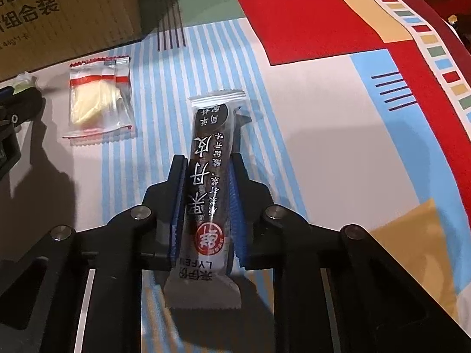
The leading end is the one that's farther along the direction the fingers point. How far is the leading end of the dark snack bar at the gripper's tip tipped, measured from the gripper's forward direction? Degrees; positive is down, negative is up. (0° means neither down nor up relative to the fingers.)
-41

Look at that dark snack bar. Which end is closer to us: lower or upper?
lower

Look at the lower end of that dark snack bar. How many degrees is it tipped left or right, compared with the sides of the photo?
left by 4 deg

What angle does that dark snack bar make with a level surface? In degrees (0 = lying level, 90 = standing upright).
3 deg

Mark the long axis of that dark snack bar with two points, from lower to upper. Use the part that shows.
(200, 312) and (215, 99)

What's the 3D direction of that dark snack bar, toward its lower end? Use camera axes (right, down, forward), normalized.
(-0.02, 0.96, -0.27)

